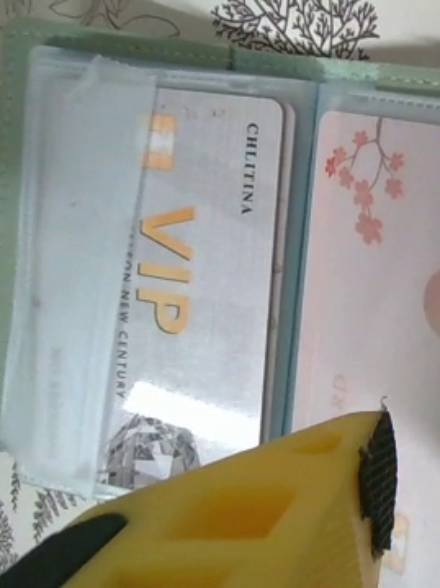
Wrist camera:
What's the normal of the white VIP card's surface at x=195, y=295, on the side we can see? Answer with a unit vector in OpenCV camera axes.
x=-0.60, y=0.20, z=-0.77

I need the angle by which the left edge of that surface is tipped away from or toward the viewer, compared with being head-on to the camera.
Away by 40°.

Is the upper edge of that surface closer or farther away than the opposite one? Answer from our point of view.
Closer.

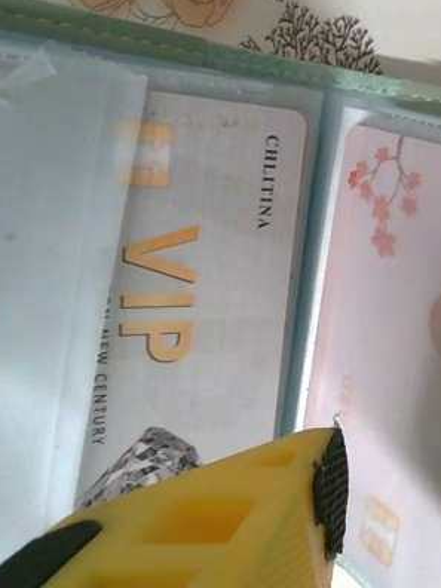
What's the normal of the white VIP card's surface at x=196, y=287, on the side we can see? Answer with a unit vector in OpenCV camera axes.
x=0.30, y=0.34, z=-0.89

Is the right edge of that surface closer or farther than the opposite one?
Farther.

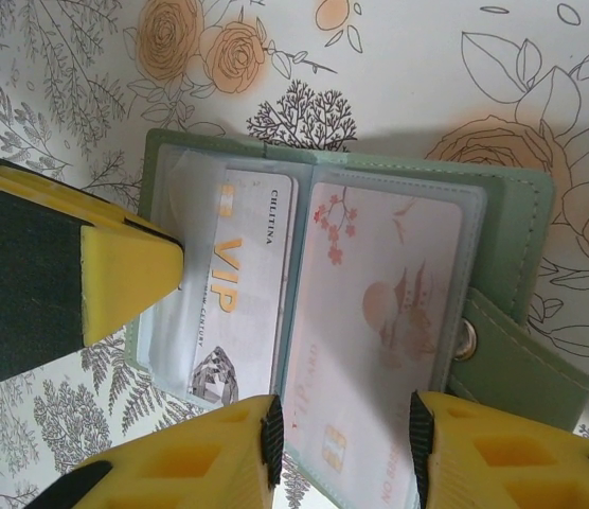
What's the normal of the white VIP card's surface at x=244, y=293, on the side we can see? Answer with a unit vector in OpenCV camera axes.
x=-0.57, y=0.03, z=-0.82

